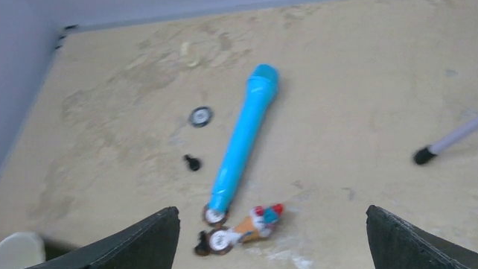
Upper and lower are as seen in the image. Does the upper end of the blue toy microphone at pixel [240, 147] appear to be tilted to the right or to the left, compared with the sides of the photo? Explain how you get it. Ends: upper [269, 65]; lower [211, 226]
Result: right
